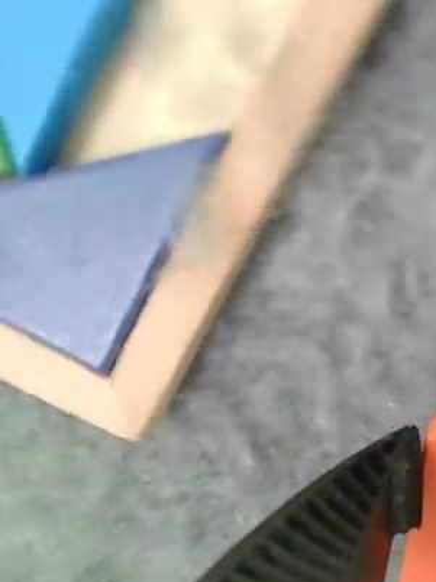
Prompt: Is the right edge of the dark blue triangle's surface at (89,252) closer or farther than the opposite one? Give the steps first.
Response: Normal (right, down, forward): (-0.35, 0.17, -0.92)
Result: Closer

